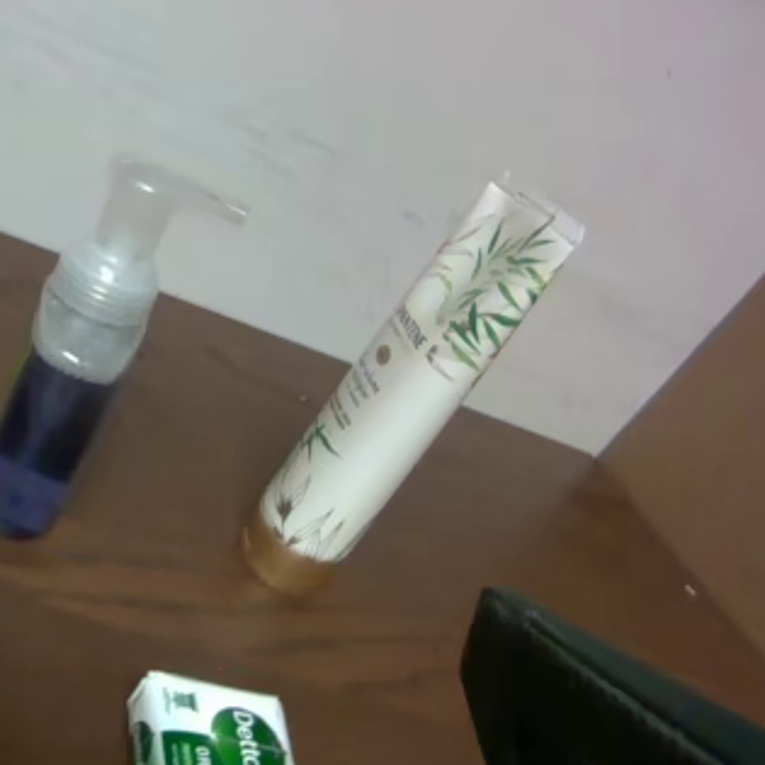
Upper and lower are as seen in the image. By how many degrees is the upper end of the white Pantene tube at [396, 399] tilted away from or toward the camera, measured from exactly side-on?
22 degrees toward
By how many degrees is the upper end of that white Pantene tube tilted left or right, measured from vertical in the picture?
36 degrees right
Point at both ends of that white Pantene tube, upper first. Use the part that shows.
[541, 201] and [264, 579]
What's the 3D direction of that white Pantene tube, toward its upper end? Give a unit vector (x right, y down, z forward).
(0.52, -0.78, -0.34)
